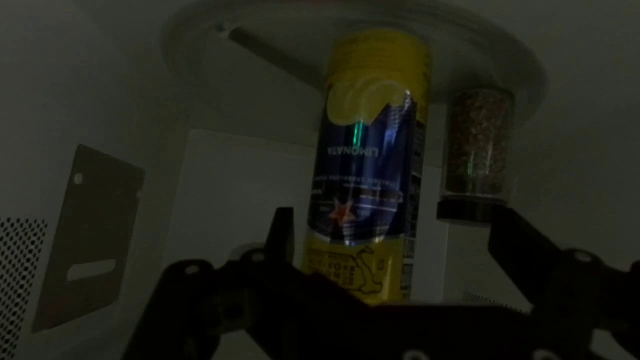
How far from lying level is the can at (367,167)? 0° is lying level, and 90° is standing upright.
88°
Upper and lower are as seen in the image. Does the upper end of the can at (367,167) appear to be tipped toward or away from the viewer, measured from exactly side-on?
Away
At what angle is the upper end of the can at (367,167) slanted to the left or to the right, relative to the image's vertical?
Right by 6°
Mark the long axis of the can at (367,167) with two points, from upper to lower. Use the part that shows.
(383,28) and (353,301)
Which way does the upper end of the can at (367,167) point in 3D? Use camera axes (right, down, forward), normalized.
[0.13, -0.98, 0.16]
